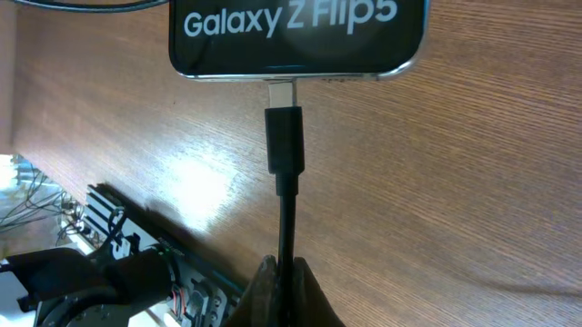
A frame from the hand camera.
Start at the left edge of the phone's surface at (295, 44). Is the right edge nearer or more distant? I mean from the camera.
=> Nearer.
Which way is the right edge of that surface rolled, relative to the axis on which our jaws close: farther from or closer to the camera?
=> Closer.
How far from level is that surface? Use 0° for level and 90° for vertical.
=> 9°.
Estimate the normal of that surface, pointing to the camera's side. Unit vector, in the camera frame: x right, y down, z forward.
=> [-0.37, 0.12, -0.92]
